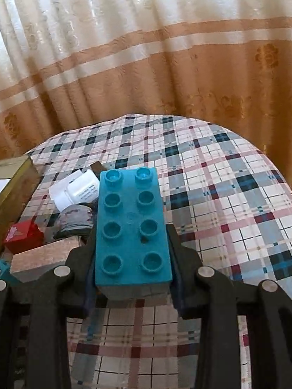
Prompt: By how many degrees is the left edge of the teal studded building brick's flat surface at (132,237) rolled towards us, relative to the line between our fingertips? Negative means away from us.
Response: -6

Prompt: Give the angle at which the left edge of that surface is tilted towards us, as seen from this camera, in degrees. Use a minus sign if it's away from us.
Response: -6

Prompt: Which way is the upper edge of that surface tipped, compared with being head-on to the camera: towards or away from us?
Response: Away.

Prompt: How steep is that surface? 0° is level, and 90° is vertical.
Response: 17 degrees.

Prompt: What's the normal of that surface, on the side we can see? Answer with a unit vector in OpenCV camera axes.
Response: x=-0.05, y=-0.58, z=-0.81

